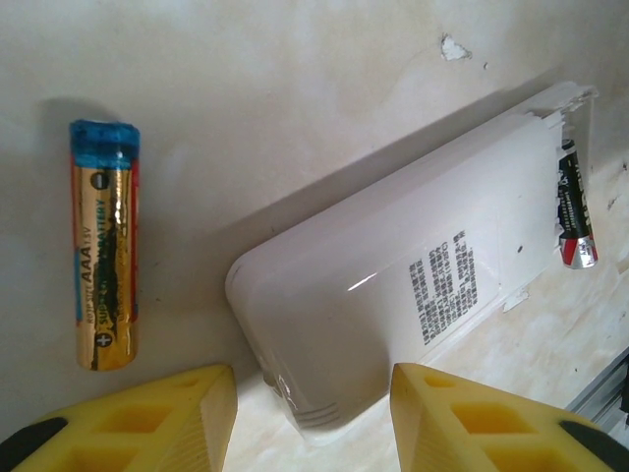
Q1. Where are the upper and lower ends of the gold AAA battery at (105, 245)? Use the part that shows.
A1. (105, 121) and (106, 370)

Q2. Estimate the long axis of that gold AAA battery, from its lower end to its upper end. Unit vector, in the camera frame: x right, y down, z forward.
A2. x=0.13, y=-0.96, z=-0.23

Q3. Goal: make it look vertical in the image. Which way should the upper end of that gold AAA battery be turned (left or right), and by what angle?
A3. 0 deg

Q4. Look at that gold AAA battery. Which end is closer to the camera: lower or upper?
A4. the upper end

